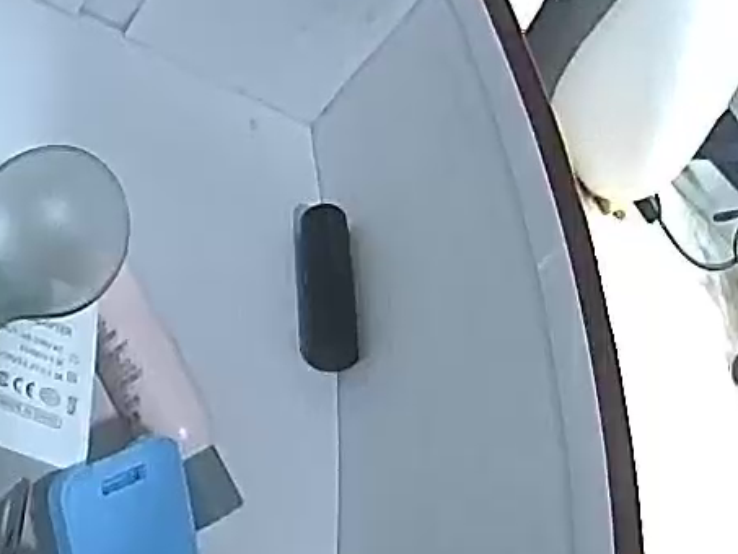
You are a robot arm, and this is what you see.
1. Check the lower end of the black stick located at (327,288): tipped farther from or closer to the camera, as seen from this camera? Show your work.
Ends: lower (330,374); upper (320,201)
Axis, upper to lower (right, down, forward): [0.09, 0.87, -0.48]
Result: closer to the camera
